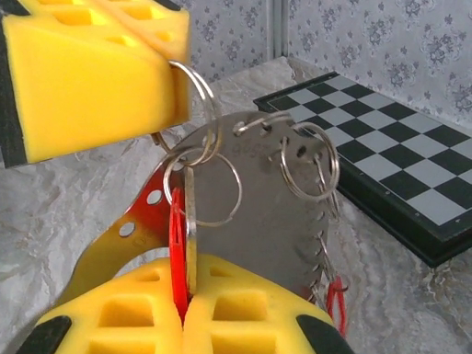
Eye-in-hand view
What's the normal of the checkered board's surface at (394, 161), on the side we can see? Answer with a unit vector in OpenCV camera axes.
[-0.06, -0.75, -0.66]
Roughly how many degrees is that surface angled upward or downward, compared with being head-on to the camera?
Up by 52 degrees
